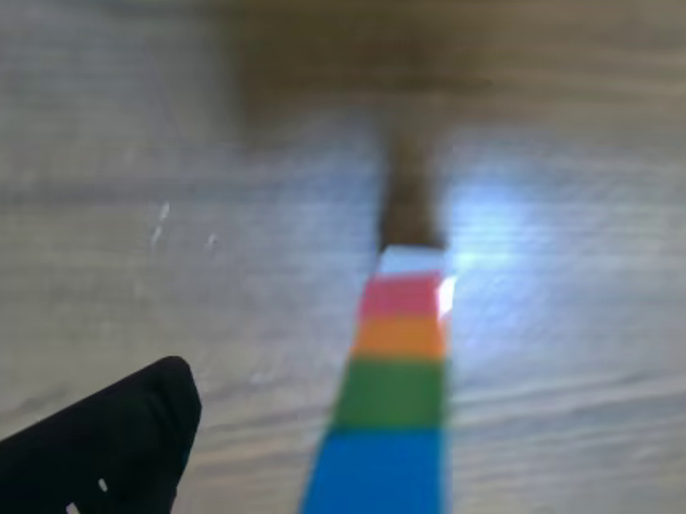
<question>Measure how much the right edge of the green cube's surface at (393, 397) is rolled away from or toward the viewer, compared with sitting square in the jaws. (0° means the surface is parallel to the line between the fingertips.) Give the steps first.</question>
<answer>Normal (right, down, forward): x=-0.13, y=-0.90, z=-0.41
Line between the fingertips: x=0.98, y=0.03, z=-0.20
Result: toward by 4 deg</answer>
